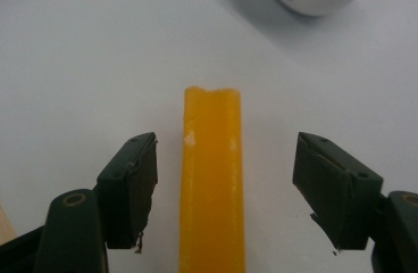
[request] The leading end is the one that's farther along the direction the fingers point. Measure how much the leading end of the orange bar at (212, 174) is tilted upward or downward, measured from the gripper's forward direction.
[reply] 57 degrees upward
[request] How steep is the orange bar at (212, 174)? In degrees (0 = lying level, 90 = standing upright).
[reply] 1 degree
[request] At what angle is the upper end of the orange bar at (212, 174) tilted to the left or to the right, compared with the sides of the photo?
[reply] 1 degree to the left
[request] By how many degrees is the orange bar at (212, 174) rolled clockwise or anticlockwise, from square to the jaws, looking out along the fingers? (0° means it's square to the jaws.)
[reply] 1 degree anticlockwise
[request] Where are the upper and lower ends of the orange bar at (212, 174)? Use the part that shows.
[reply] (211, 86) and (213, 272)
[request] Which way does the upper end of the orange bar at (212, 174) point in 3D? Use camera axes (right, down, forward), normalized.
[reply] (-0.01, -0.97, 0.26)
